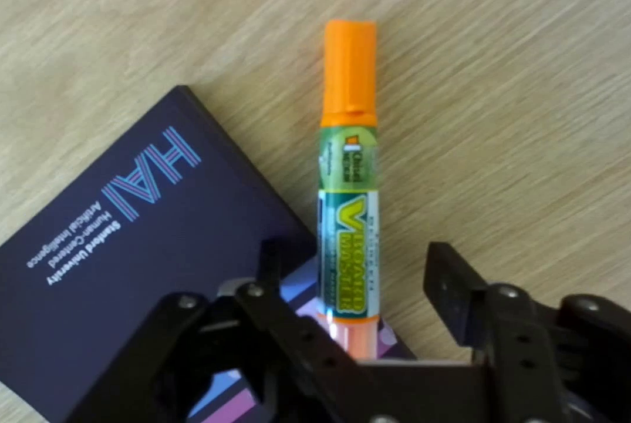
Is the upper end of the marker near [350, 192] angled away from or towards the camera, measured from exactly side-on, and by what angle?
Towards by 1 deg
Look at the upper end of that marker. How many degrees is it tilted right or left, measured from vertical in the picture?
0 deg
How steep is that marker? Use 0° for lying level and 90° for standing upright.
11 deg
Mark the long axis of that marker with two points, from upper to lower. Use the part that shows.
[349, 19] and [350, 358]
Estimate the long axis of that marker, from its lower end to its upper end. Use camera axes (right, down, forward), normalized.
[-0.01, -1.00, -0.06]
